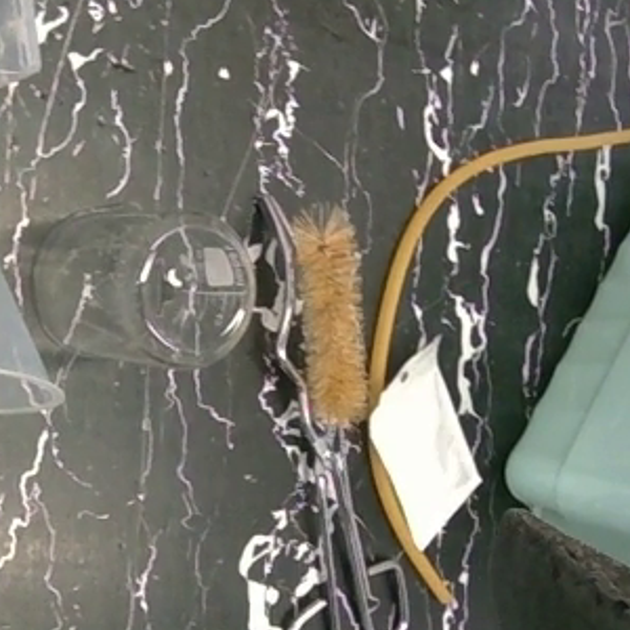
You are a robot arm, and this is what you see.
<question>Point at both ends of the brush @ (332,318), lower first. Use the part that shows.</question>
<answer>(344,427) and (321,207)</answer>
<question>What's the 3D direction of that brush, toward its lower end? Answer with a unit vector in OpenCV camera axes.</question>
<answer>(0.11, 0.95, 0.30)</answer>
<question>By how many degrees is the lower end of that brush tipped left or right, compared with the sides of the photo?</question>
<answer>right by 6°</answer>
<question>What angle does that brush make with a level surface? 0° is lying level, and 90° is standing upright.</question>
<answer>7°</answer>
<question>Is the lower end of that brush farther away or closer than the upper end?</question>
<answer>farther away</answer>
